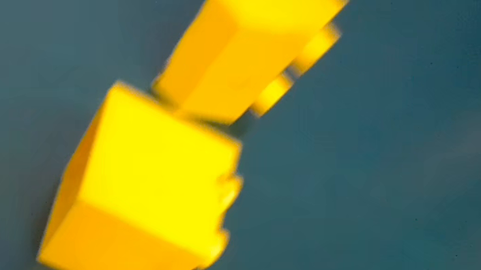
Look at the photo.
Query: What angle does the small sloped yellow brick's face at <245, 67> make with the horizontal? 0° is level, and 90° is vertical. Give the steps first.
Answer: Normal (right, down, forward): x=0.22, y=0.83, z=-0.52
Up: x=0.59, y=-0.52, z=-0.62
Result: 89°.
